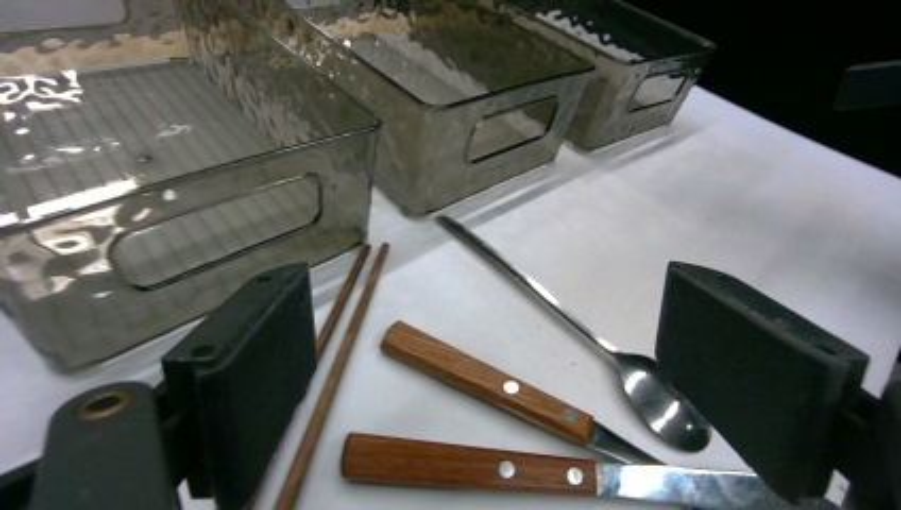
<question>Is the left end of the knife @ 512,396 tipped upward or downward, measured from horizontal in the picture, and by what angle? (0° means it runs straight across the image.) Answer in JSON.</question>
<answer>{"direction": "up", "degrees": 26}</answer>
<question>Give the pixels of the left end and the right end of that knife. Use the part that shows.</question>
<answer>386,334 and 658,466</answer>
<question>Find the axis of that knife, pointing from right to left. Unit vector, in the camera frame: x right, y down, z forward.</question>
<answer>[-0.90, -0.40, 0.19]</answer>
